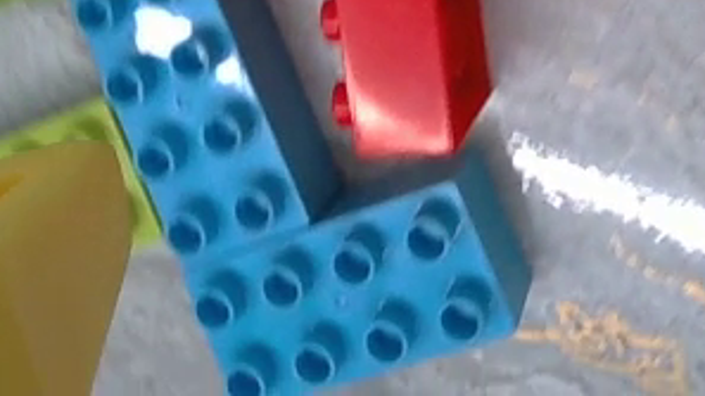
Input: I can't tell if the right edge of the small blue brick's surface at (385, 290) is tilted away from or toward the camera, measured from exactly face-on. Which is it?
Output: toward
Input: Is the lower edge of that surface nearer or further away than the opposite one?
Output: further away
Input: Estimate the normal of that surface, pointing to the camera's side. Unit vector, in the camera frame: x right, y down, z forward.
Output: (-0.33, 0.39, -0.86)
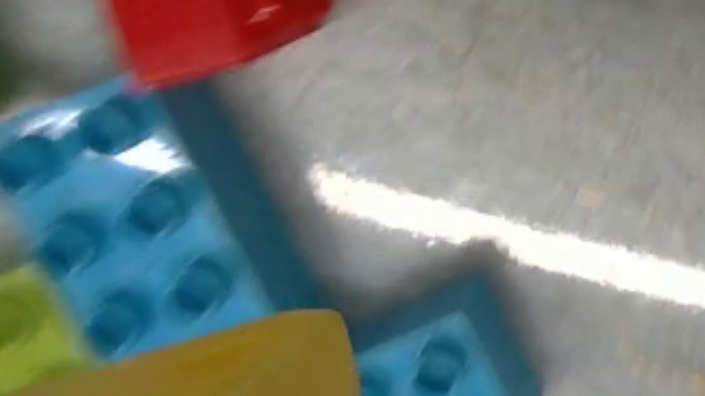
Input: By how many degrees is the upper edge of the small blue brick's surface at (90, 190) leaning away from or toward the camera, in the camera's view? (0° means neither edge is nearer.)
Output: toward by 21°
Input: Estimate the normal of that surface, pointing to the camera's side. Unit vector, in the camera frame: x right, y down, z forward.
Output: (-0.28, 0.34, -0.90)
